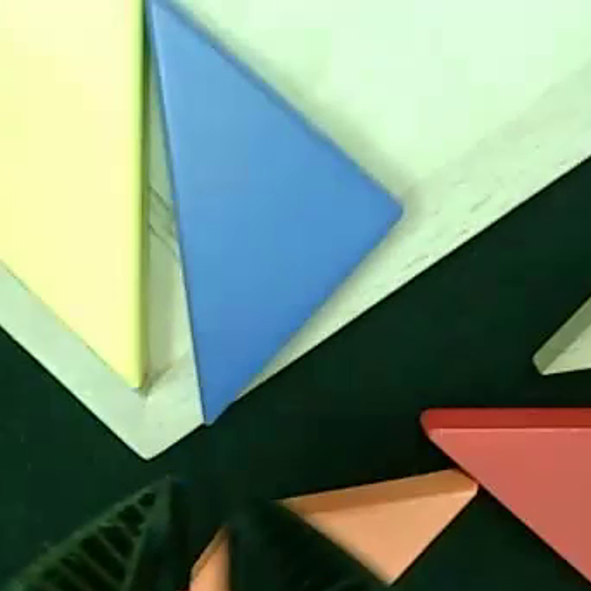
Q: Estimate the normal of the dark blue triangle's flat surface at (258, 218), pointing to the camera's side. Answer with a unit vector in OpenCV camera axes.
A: [0.03, 0.35, -0.94]
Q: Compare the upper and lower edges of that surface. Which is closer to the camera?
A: upper
